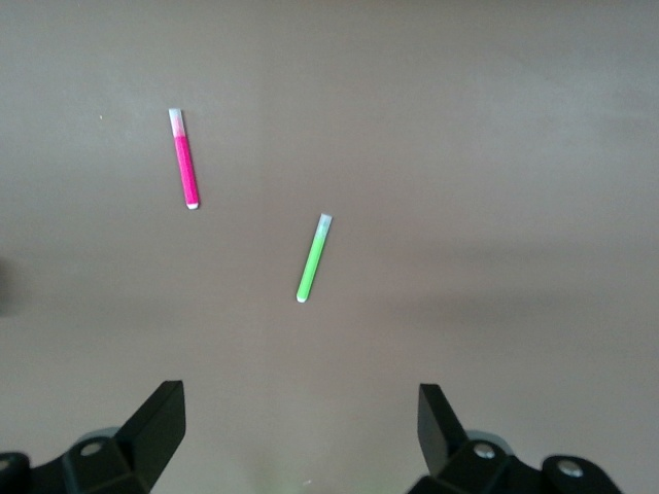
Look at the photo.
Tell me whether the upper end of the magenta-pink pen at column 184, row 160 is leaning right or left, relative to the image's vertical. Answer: Left.
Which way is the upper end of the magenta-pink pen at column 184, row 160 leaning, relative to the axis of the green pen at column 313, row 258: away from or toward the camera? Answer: Away.
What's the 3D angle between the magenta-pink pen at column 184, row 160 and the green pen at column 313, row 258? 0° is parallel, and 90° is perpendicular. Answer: 24°.
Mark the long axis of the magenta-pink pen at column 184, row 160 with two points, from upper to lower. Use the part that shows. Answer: column 174, row 108 and column 193, row 209
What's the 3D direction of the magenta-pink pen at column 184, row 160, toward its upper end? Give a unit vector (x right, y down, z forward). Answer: (-0.13, -0.97, -0.20)
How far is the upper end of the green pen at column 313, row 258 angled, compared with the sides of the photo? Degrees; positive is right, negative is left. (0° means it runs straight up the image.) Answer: 17
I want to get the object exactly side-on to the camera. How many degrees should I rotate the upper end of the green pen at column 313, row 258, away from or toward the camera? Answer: Turn it 14° away from the camera.
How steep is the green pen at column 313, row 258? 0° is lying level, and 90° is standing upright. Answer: 0°.
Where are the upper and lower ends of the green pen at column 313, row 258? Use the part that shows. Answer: column 327, row 214 and column 300, row 302
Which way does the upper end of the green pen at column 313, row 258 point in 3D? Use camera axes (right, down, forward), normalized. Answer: (0.30, -0.93, -0.20)
